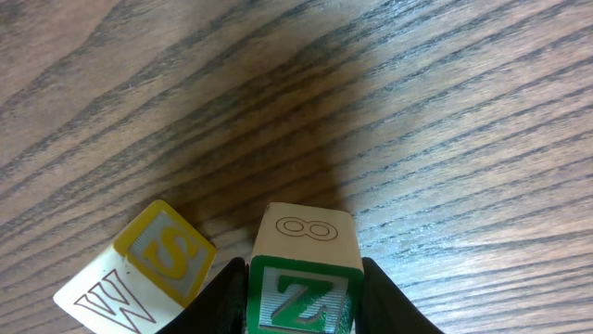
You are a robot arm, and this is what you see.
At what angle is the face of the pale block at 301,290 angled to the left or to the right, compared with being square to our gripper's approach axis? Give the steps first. Normal (right, down, forward): x=-0.07, y=0.21, z=-0.98
Fingers: x=0.01, y=-0.44, z=0.90
Result: To the left by 4°
